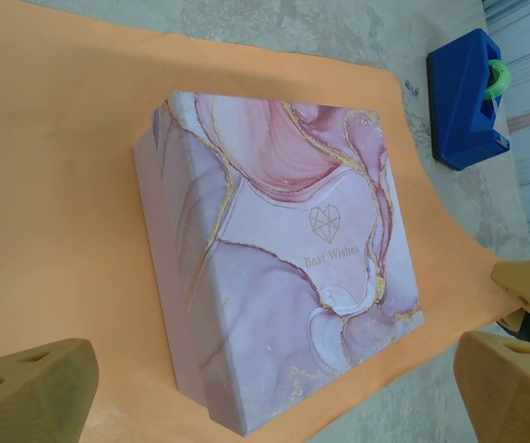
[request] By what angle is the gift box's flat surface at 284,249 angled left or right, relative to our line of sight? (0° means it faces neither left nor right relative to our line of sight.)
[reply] right by 40°
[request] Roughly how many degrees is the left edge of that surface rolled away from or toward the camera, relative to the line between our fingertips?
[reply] toward by 37°
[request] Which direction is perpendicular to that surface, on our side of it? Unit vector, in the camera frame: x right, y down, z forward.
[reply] [0.60, -0.16, -0.79]
